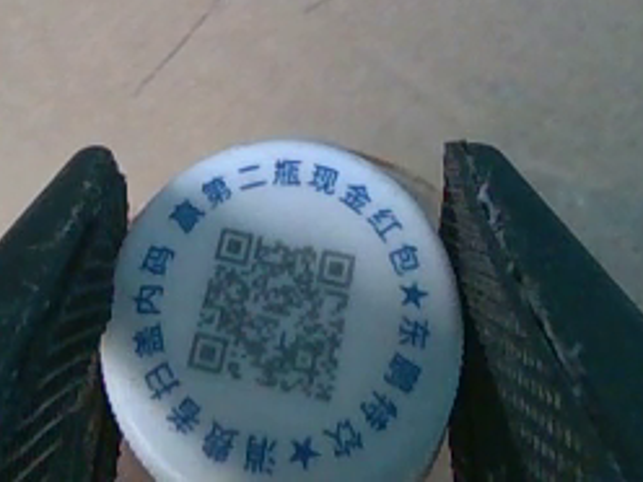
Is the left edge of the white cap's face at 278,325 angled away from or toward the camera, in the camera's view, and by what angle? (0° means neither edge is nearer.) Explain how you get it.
Normal (right, down, forward): [-0.02, -0.32, -0.95]
Result: Away by 4°.

